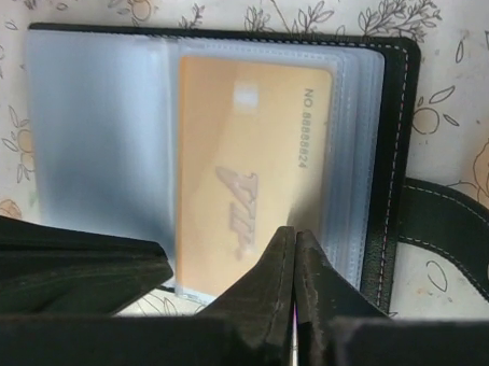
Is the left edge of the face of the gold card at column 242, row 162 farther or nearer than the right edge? farther
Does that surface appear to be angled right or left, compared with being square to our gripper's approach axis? left
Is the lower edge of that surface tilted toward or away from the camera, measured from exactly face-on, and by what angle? away by 11°
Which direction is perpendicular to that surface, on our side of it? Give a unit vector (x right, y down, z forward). [-0.49, 0.21, -0.85]
